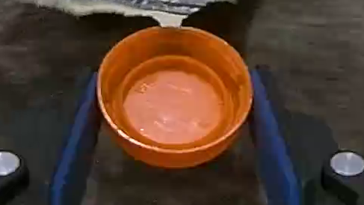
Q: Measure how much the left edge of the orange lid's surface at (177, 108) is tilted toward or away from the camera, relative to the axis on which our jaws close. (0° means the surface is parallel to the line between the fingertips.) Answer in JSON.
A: {"direction": "away", "degrees": 4}
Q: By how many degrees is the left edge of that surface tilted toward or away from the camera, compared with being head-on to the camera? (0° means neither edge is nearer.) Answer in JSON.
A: {"direction": "away", "degrees": 3}
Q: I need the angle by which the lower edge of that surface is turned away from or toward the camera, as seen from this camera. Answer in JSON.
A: {"direction": "toward", "degrees": 22}
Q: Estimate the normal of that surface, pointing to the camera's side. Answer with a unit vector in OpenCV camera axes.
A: [-0.05, -0.39, -0.92]
